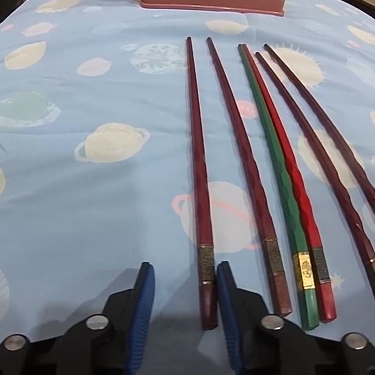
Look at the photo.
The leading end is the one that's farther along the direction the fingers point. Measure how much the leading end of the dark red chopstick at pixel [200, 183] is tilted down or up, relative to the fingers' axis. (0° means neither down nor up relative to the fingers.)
45 deg up
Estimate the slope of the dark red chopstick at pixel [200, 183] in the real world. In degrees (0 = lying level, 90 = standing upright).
0 deg
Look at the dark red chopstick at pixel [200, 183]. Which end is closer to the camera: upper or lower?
lower
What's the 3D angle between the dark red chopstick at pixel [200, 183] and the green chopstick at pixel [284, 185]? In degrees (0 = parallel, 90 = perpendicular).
1 deg
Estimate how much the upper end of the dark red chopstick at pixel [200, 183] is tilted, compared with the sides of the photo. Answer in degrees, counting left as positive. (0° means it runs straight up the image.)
4
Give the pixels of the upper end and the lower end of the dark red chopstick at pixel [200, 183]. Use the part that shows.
[188, 37] and [209, 329]
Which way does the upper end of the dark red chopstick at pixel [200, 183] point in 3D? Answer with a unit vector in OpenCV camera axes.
(-0.04, -0.85, 0.52)
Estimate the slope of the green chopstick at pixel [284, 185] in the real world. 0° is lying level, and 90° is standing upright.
0 deg
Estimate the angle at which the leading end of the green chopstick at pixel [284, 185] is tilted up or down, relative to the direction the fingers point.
44 deg up
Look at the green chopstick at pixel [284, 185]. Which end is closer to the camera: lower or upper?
lower
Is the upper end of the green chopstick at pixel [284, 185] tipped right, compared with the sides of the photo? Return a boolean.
false
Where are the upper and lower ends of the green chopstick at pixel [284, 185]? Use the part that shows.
[239, 45] and [311, 329]
